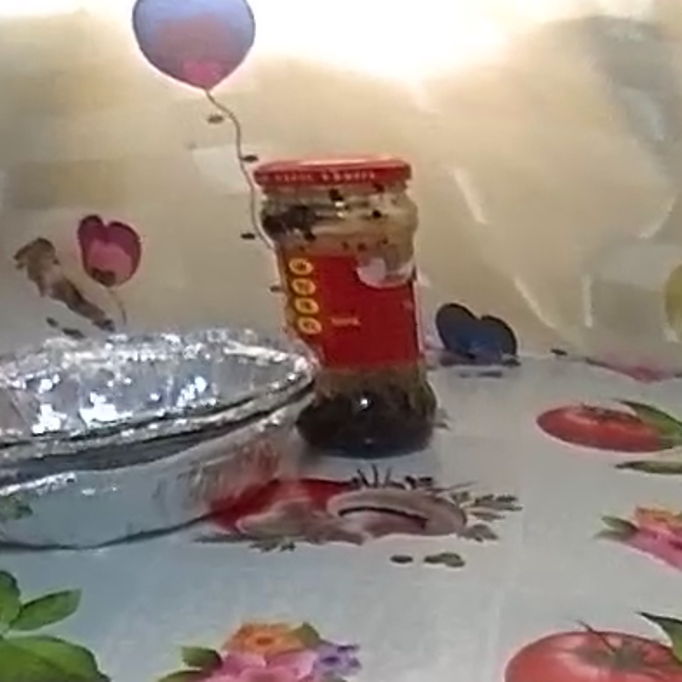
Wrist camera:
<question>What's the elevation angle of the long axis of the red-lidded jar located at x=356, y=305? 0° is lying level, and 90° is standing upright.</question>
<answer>85°</answer>
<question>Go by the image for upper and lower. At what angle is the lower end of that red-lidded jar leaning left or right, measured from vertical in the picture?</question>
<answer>Right by 12°</answer>
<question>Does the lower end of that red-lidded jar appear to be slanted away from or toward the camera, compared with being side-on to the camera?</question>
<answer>Away</answer>
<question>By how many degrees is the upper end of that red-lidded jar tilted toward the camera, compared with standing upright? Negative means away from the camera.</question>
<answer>-1</answer>
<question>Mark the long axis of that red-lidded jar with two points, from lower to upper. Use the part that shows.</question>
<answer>x=385, y=456 and x=320, y=156</answer>
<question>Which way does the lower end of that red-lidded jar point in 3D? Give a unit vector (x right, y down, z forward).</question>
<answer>[0.16, 0.96, 0.21]</answer>
